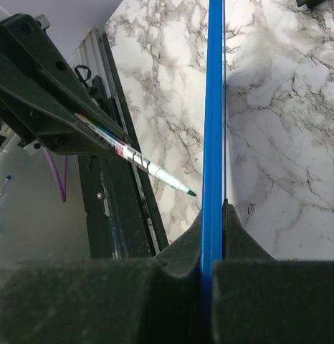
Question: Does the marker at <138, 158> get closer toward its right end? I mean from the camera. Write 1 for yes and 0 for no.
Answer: 1

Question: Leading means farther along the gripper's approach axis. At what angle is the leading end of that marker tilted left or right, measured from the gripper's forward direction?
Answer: 57 degrees left

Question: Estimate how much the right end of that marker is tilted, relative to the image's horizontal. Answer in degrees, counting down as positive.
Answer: 34

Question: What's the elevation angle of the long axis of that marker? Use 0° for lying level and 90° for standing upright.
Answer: 28 degrees

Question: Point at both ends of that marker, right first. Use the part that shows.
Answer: <194, 197> and <74, 115>

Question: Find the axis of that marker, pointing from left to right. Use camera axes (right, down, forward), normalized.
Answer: x=0.77, y=0.53, z=-0.35

